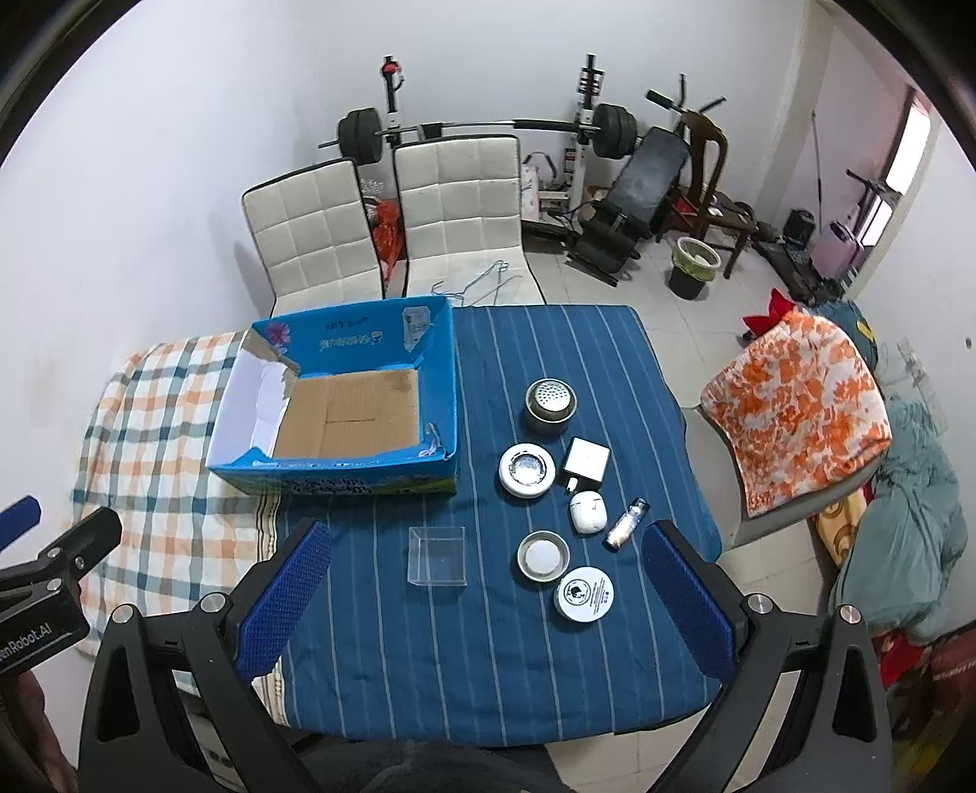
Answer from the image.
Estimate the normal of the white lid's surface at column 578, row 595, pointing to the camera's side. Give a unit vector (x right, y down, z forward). (-0.02, -0.53, -0.85)
